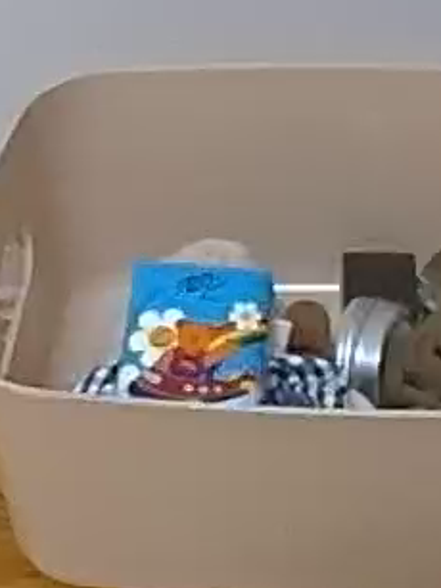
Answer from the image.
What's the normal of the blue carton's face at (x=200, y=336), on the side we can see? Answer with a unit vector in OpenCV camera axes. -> [-0.02, -0.51, -0.86]
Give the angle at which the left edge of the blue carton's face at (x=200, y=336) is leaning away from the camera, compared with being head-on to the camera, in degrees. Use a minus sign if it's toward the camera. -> 2
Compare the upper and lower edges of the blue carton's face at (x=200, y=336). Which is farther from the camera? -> the upper edge
